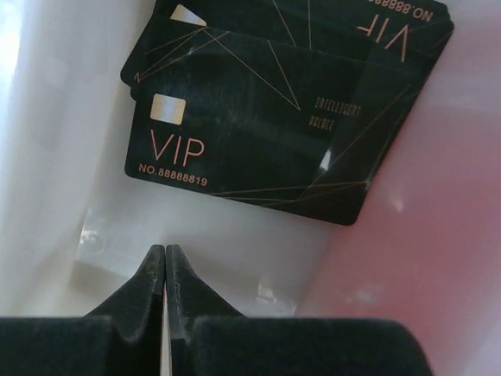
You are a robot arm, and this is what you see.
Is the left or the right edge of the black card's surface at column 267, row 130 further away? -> right
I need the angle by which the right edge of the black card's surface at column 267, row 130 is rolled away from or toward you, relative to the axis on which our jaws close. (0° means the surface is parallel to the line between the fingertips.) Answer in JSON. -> {"direction": "toward", "degrees": 3}
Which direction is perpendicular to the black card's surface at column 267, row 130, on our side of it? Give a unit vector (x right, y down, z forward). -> x=0.15, y=0.26, z=-0.95
